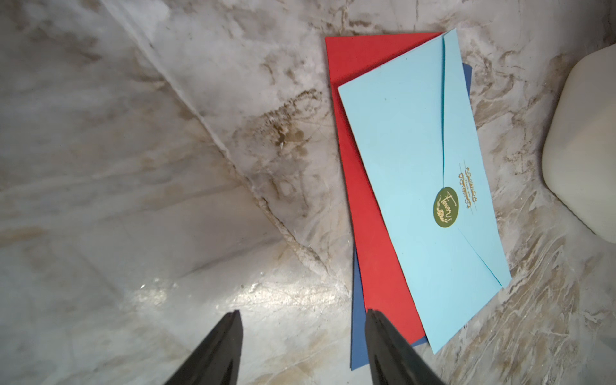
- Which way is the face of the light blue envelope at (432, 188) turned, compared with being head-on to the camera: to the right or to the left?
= Right.
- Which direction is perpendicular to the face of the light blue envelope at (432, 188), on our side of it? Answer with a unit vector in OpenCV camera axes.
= [0.37, 0.07, -0.92]
